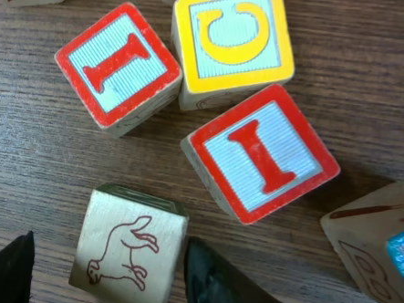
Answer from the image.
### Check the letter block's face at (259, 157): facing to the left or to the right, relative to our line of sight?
right

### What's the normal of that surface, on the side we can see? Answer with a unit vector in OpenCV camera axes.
(0.14, -0.03, -0.99)

